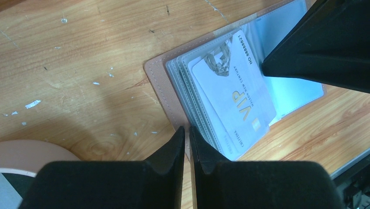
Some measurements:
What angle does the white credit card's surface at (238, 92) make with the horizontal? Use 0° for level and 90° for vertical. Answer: 7 deg
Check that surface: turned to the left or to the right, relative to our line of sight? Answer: to the right
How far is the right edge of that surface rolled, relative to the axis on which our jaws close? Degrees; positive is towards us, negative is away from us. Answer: -25
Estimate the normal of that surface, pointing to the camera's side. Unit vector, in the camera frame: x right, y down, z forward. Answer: [0.40, 0.12, -0.91]
